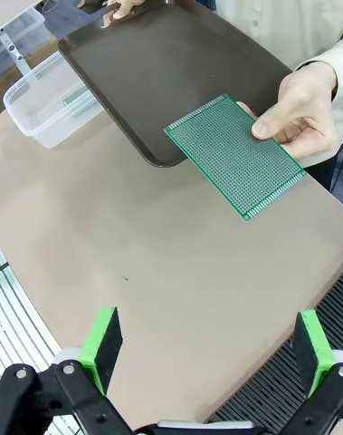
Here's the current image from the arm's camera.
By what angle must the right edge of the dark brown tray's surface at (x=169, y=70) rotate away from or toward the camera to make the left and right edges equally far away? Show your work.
Normal (right, down, forward): x=-0.07, y=-0.36, z=-0.93
Result: turn it 5 degrees away from the camera

